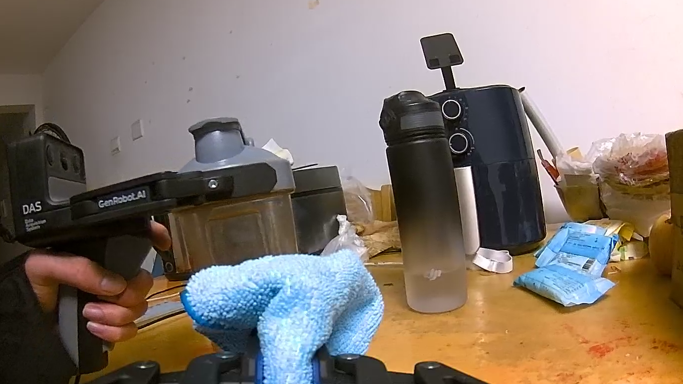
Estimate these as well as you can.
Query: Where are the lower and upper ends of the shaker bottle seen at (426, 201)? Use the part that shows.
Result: (439, 312) and (403, 91)
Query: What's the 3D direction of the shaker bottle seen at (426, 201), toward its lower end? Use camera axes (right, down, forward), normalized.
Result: x=0.19, y=0.98, z=0.01
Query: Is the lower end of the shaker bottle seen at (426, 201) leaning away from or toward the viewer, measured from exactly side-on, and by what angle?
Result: 5 degrees away.
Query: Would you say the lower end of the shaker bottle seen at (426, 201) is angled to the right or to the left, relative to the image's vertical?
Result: Right.
